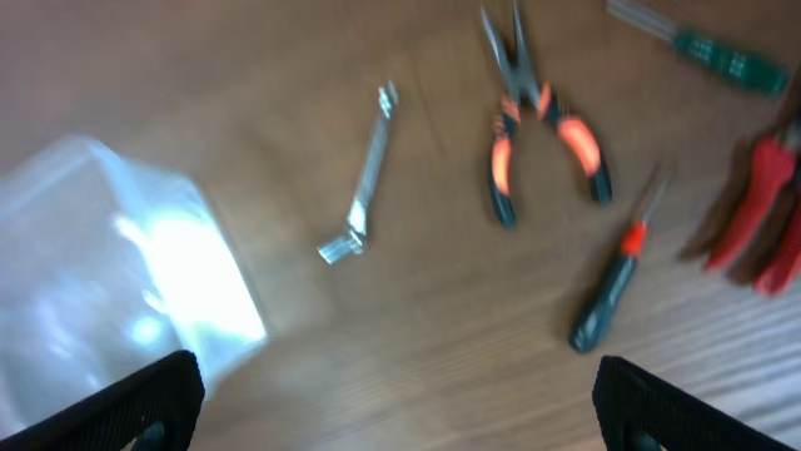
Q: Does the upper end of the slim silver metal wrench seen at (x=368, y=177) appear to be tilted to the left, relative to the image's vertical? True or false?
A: false
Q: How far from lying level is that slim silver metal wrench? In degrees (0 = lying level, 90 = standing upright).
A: 1 degree
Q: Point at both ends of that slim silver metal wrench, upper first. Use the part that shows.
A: (x=394, y=83) and (x=344, y=268)
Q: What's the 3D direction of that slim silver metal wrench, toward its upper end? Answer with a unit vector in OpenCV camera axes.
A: [0.26, -0.97, -0.02]
